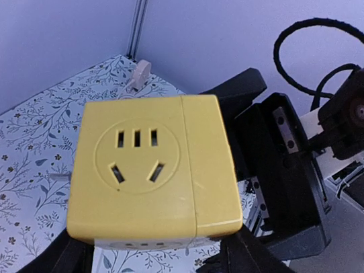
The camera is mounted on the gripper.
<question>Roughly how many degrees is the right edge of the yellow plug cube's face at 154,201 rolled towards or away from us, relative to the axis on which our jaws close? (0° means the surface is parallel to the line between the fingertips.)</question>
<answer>1 degree towards.</answer>
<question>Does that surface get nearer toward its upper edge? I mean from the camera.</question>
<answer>No.</answer>
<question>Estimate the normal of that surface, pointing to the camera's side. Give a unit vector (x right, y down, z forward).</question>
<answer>x=0.08, y=-0.51, z=-0.86</answer>
